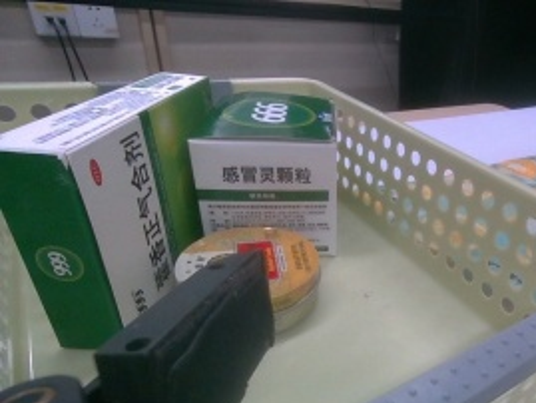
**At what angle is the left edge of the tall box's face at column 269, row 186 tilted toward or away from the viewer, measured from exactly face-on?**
5 degrees away from the viewer

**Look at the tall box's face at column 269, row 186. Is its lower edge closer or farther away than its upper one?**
Farther away

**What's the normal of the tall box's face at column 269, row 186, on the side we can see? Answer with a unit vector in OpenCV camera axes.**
x=-0.09, y=0.45, z=-0.89

